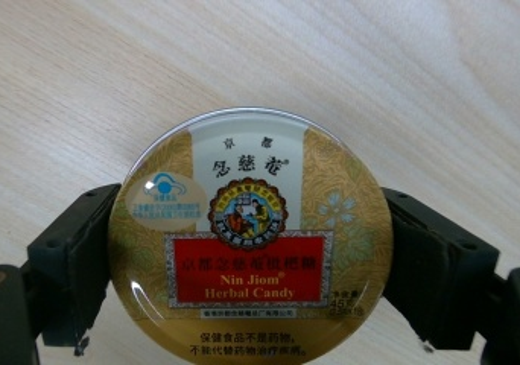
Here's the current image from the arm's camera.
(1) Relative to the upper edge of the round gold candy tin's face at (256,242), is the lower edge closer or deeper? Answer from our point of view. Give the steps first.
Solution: Normal (right, down, forward): [0.12, 0.19, -0.97]
Result: deeper
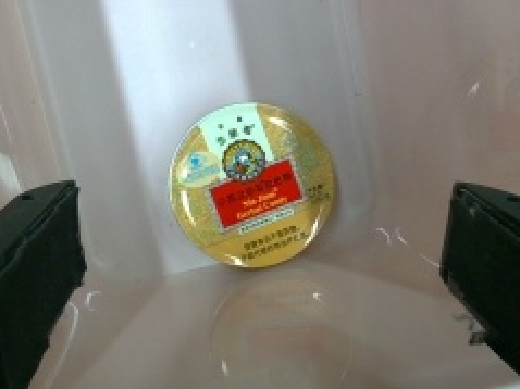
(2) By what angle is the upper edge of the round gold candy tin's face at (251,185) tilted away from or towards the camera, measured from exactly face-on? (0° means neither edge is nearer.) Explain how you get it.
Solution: Normal (right, down, forward): [0.15, 0.10, -0.98]
Result: 5 degrees towards the camera
